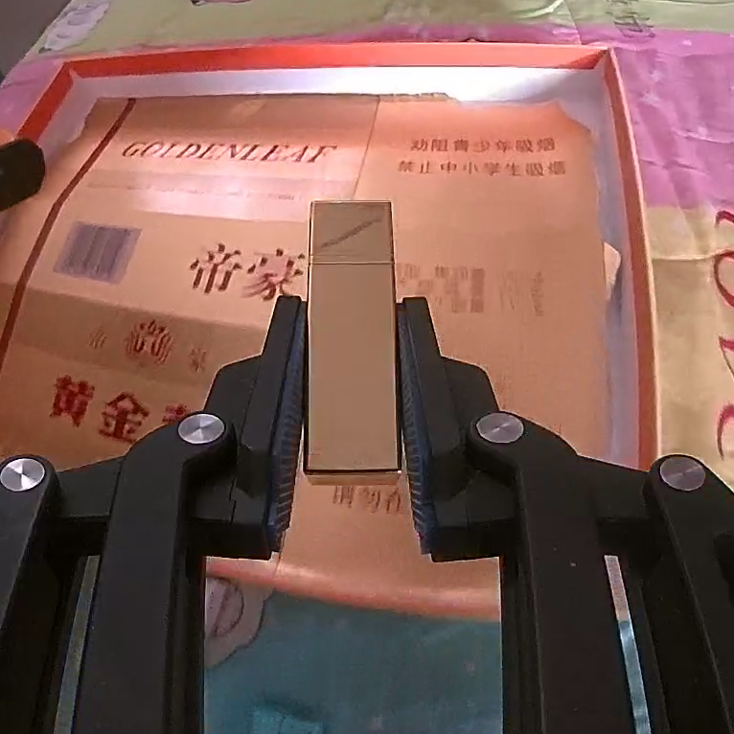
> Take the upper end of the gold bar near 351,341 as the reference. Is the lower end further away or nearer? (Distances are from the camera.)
nearer
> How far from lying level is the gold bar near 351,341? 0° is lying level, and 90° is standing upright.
1°
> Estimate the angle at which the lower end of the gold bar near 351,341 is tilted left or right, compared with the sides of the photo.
left by 1°
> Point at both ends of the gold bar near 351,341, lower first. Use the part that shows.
350,480 and 353,201
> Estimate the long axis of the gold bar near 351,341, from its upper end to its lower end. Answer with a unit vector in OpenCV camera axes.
[0.00, 0.93, -0.36]
